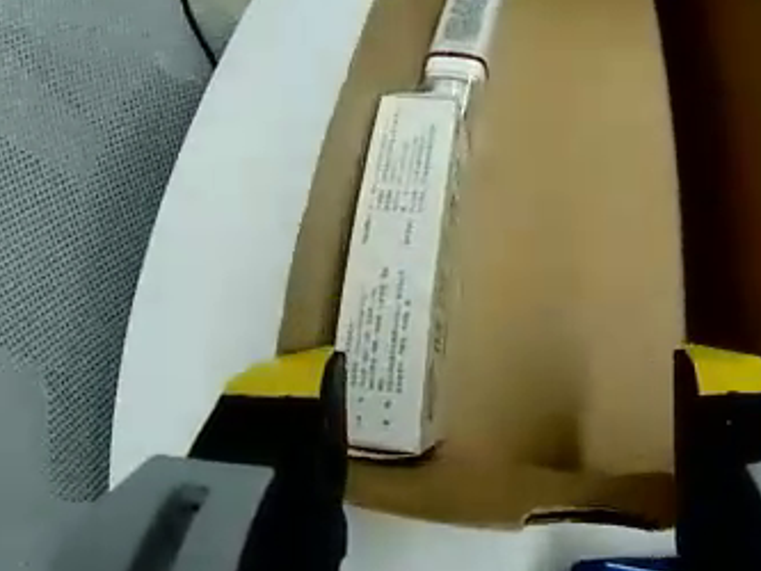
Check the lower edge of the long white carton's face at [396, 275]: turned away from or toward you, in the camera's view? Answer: Toward me.
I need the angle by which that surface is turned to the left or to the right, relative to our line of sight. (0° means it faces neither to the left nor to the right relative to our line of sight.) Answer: To the left by 11 degrees.
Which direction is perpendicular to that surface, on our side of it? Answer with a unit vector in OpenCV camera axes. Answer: [-0.21, -0.23, -0.95]
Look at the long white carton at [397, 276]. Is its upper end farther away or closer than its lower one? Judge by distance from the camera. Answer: Farther away.
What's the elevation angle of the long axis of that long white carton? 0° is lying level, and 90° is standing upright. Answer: 1 degree.
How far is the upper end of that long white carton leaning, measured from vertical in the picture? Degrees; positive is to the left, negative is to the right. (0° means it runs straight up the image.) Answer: -6
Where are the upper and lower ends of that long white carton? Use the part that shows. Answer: [420, 93] and [385, 457]
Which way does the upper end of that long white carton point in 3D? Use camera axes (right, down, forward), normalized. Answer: [0.12, -0.97, 0.20]
